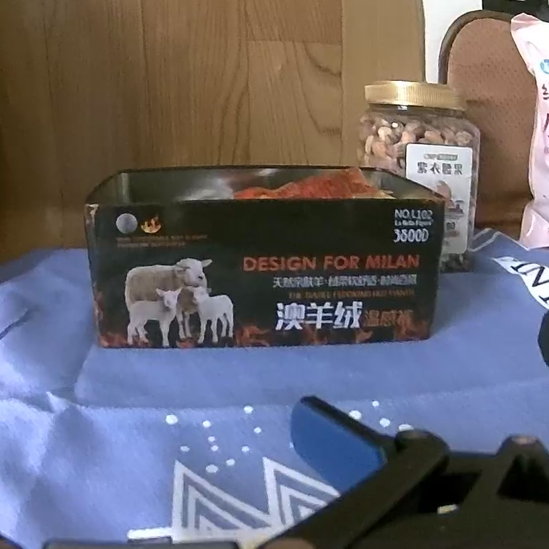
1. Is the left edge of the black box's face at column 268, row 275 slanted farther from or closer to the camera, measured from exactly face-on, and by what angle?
7 deg closer to the camera
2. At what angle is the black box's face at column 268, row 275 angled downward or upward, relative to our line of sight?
20 deg downward
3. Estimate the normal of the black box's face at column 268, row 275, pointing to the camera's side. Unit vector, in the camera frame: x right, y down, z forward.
x=0.13, y=0.33, z=-0.93
